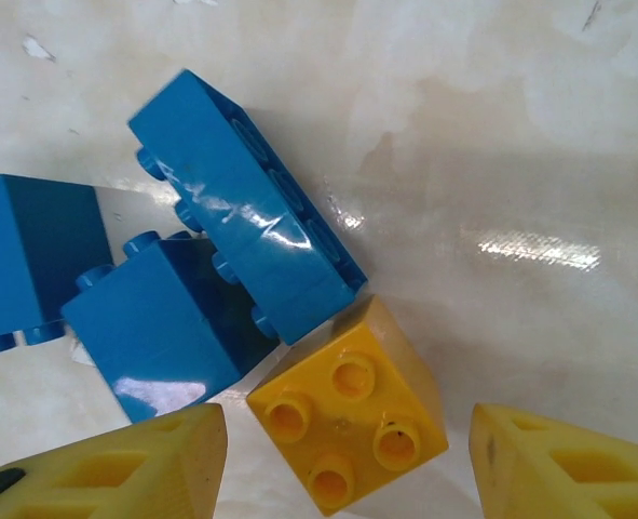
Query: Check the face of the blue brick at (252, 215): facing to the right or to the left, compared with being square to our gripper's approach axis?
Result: Left.
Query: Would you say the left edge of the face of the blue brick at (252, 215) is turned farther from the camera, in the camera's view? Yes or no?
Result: Yes.
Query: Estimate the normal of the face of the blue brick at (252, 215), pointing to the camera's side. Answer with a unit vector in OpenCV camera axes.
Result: [-0.20, 0.12, -0.97]
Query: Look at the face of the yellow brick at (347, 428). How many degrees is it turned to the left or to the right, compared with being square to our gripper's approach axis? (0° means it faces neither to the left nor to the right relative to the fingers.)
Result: Left by 6 deg.
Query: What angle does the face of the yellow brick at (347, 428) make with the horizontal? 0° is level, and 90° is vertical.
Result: 3 deg.
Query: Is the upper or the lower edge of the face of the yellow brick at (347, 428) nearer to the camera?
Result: Upper.
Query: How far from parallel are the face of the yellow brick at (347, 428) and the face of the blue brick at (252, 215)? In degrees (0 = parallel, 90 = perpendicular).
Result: 2 deg.
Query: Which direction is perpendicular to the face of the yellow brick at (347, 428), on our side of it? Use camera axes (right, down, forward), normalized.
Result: [-0.16, 0.10, -0.98]
